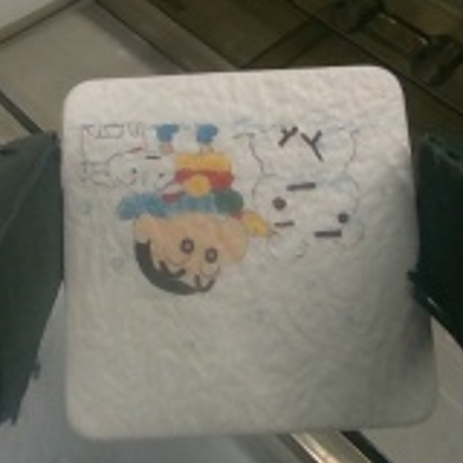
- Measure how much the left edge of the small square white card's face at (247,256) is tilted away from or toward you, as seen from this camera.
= 3° toward
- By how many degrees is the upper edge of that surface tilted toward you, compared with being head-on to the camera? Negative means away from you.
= 0
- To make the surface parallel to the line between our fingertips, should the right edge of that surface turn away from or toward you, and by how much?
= Turn it 3° away from me
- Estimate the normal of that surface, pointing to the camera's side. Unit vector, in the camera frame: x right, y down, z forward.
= (0.03, -0.04, -1.00)
